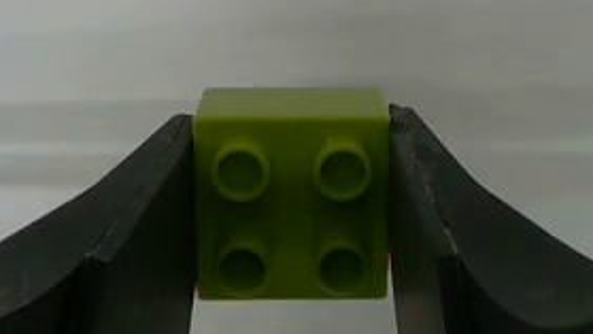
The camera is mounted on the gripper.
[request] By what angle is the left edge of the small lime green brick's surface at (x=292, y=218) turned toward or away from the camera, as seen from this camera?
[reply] away by 2°
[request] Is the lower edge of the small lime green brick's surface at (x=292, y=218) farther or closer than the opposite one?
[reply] farther
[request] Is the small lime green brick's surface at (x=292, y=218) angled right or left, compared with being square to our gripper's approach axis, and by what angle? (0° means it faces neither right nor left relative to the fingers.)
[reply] 0°
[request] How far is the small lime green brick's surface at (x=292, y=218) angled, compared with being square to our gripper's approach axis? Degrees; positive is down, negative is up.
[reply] -43
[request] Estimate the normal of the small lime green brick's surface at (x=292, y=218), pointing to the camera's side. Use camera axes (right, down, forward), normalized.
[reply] [-0.03, 0.29, -0.95]
